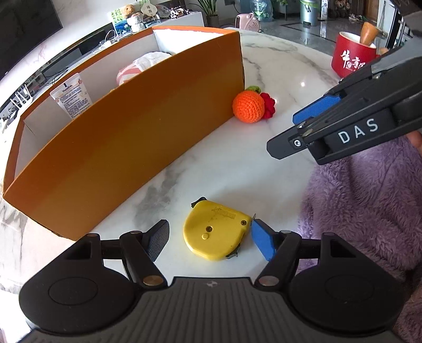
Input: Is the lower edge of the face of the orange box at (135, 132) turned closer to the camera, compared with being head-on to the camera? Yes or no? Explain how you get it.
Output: Normal (right, down, forward): x=0.65, y=0.55, z=-0.52
Result: No
